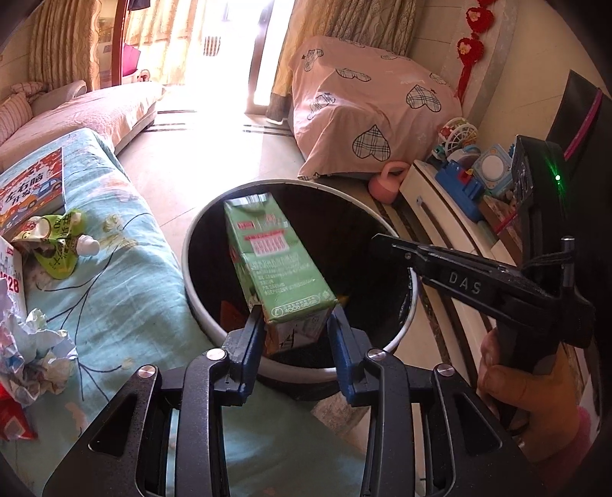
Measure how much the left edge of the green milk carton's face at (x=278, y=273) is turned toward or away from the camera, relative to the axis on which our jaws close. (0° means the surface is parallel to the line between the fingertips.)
Toward the camera by 8°
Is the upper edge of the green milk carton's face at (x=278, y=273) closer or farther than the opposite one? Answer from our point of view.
Farther
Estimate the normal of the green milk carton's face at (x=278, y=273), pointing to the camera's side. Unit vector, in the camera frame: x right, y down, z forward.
x=0.19, y=-0.64, z=-0.74
